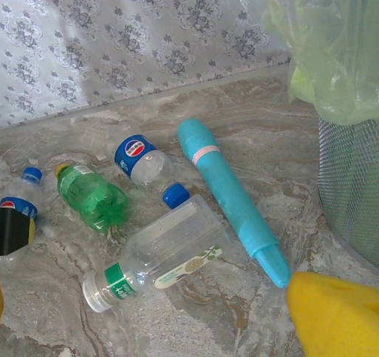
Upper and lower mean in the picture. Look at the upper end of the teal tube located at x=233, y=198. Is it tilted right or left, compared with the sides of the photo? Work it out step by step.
Ends: upper x=186, y=119; lower x=286, y=287
Result: Left
